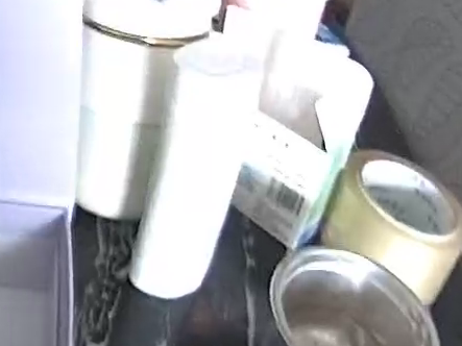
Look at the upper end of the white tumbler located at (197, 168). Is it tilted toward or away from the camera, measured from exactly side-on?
Toward

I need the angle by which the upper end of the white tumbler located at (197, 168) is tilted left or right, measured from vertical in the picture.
15° right

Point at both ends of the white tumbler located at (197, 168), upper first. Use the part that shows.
(226, 36) and (157, 297)

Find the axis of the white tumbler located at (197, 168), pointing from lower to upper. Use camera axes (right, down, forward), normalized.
[0.27, -0.83, -0.49]

